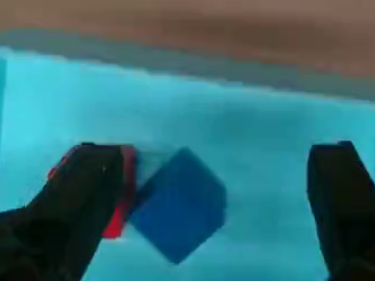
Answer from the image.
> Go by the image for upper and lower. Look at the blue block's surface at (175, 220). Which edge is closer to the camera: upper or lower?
The upper edge.
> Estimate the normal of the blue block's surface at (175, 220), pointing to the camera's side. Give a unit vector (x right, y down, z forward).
x=0.00, y=0.32, z=-0.95
